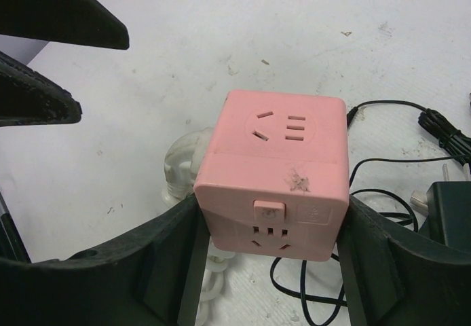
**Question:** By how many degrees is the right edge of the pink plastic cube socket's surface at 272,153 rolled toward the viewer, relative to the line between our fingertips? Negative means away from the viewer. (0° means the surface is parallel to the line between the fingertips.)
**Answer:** 0

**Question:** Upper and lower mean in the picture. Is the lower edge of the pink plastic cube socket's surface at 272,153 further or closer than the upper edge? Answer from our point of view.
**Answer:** closer

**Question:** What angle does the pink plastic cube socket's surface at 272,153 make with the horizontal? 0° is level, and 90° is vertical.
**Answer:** 25 degrees

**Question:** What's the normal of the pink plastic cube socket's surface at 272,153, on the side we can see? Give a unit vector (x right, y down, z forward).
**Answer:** x=-0.11, y=-0.64, z=-0.76

